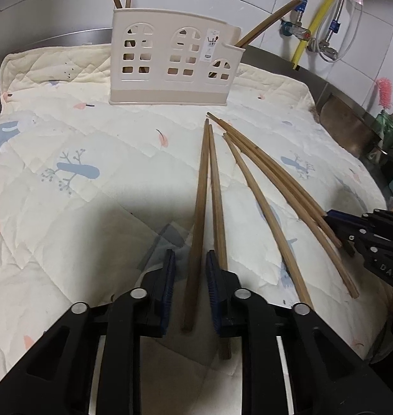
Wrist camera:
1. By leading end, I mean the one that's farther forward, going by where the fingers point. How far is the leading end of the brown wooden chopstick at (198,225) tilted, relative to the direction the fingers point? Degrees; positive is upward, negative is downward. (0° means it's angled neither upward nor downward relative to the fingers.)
37
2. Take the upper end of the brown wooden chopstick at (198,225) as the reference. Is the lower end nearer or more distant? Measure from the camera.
nearer
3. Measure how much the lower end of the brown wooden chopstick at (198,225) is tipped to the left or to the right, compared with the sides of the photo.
left by 5°
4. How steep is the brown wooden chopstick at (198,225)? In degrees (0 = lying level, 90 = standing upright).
0°
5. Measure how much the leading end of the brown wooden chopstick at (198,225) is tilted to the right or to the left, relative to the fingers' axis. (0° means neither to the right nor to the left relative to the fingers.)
right by 8°
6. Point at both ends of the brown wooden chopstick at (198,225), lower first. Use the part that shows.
(187,331) and (207,118)
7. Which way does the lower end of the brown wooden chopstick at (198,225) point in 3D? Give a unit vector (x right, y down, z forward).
[-0.08, 0.79, -0.61]
